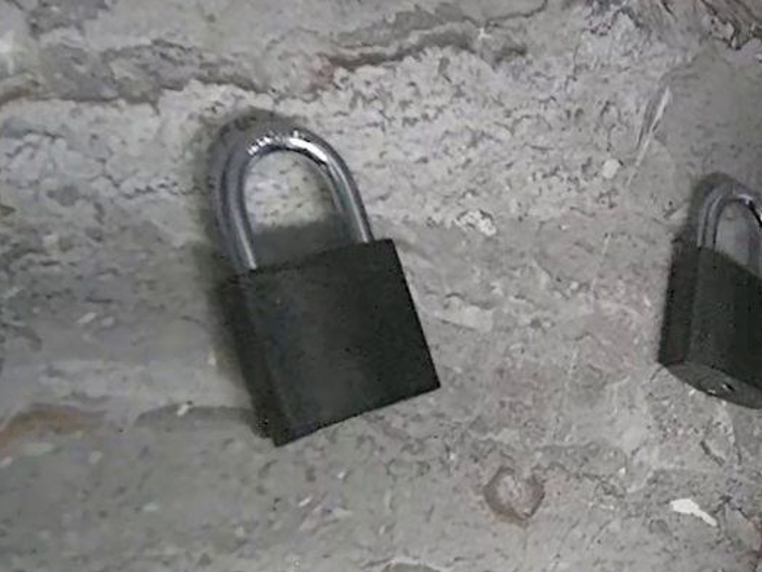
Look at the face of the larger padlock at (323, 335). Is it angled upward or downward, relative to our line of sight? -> up
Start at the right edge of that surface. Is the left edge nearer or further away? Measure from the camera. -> nearer
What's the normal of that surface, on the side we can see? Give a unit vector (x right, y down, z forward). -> x=0.44, y=-0.24, z=-0.87
